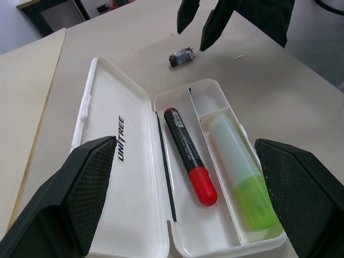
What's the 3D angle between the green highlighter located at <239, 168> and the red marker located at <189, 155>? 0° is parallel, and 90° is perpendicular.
10 degrees
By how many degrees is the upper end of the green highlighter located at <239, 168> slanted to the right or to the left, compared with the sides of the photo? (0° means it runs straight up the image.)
23 degrees to the left
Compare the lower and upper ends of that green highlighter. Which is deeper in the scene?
The upper end
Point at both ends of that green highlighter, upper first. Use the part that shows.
<217, 115> and <265, 228>
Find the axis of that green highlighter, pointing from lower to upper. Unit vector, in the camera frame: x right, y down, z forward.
x=-0.11, y=-0.67, z=0.73
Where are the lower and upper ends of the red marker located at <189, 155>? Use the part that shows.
<210, 205> and <169, 107>
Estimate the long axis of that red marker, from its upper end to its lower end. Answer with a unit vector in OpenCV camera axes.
x=0.28, y=0.70, z=-0.66
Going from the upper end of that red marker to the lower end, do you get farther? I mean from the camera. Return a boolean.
False
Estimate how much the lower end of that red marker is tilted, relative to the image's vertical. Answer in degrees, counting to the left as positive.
-23
